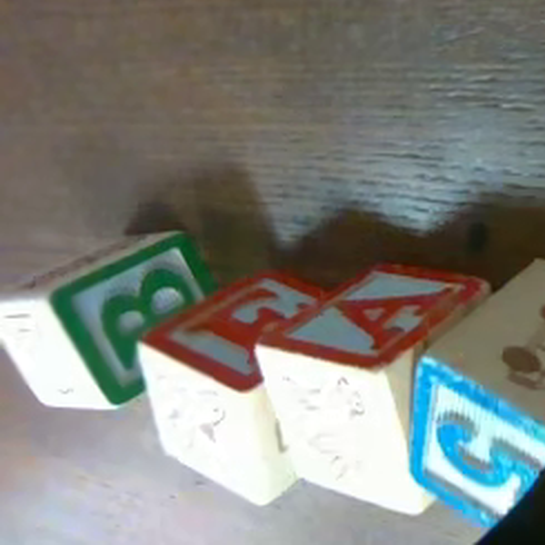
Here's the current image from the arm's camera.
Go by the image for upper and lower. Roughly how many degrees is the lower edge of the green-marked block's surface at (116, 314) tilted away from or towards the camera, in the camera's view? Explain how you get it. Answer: Normal (right, down, forward): [0.41, 0.00, -0.91]
Result: 2 degrees away from the camera
